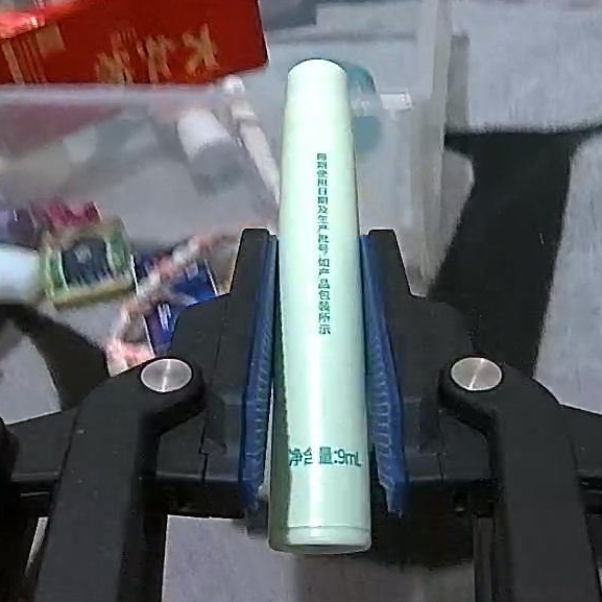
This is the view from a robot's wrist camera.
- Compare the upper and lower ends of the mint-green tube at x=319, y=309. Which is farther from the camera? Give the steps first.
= Ends: upper x=316, y=59; lower x=322, y=555
Axis, lower to upper (right, down, forward): x=0.01, y=-0.86, z=0.51
Result: the upper end
